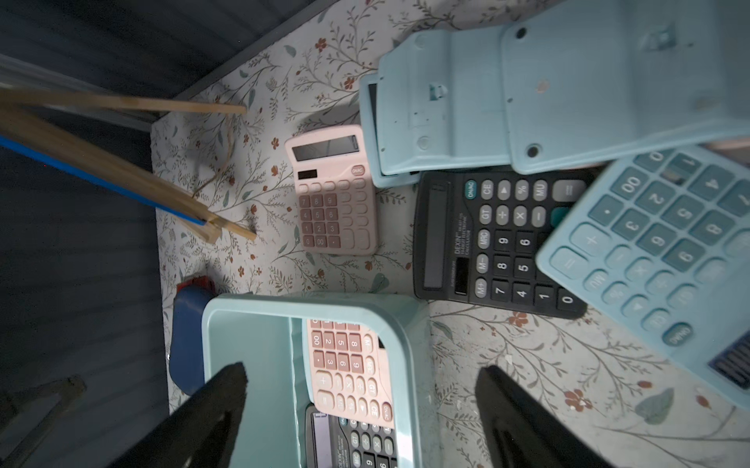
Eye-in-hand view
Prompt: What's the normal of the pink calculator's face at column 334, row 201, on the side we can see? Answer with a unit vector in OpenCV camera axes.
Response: (-0.45, 0.17, -0.88)

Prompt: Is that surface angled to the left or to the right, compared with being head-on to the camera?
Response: Left.

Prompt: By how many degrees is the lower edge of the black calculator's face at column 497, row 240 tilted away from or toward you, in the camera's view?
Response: 3 degrees away.

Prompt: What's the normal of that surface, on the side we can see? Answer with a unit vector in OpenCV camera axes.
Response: (-0.33, 0.03, -0.95)

